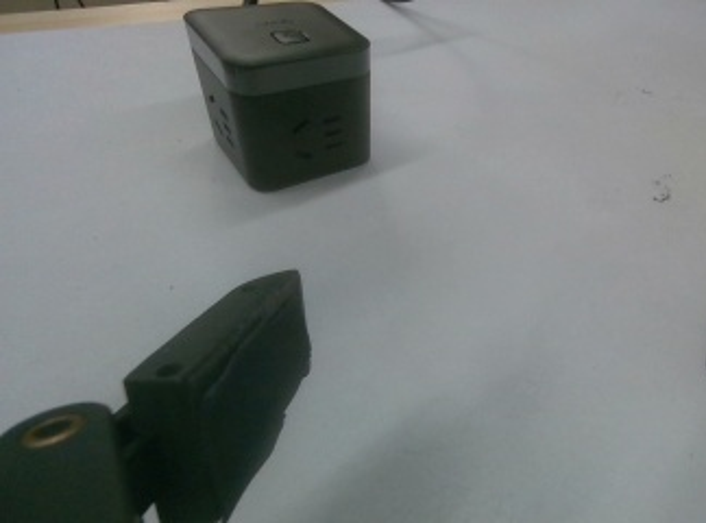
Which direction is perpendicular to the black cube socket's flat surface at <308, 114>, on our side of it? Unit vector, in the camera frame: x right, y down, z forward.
(0.47, 0.62, -0.63)
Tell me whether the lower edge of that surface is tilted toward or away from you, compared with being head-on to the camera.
Away.
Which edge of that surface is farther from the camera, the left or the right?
Right.
